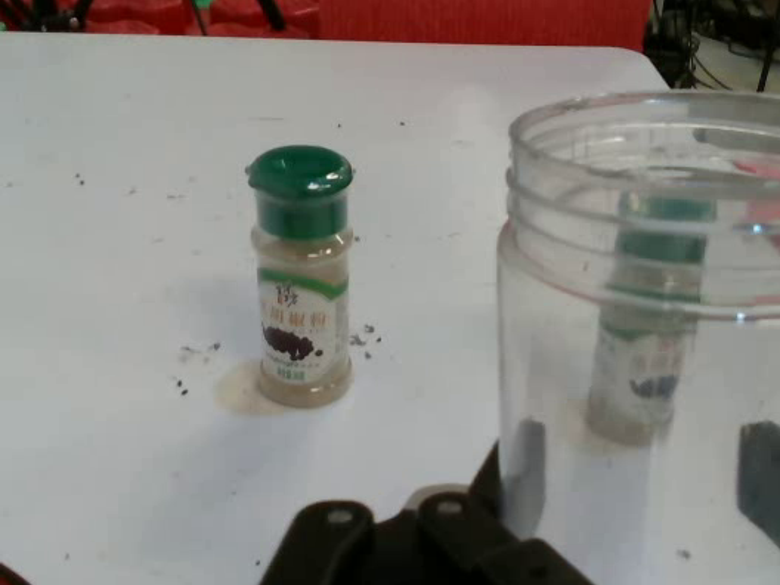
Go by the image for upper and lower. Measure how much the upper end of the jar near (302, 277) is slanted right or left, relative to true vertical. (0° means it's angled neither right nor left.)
1 degree right.

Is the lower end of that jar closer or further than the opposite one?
Further.

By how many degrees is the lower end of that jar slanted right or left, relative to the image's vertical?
3 degrees right.

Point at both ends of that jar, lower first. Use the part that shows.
(308, 406) and (296, 146)

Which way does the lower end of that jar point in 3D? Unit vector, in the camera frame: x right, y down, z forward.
x=-0.02, y=0.84, z=0.54

